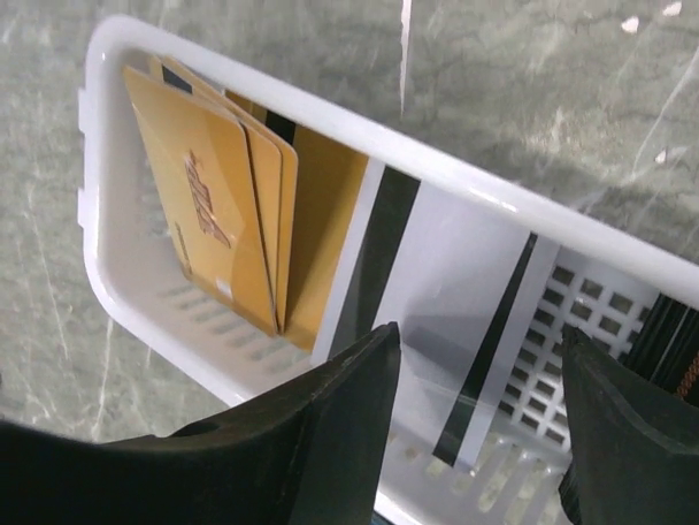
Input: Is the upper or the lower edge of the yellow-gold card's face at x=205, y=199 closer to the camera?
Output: upper
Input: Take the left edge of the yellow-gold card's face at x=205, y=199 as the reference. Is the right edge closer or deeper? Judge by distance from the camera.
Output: closer
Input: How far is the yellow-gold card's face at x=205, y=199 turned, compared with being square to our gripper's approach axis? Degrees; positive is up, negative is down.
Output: 16
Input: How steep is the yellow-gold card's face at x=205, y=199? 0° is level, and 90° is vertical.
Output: 19 degrees
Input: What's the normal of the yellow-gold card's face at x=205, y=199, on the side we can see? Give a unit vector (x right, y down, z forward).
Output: (-0.69, 0.46, -0.56)
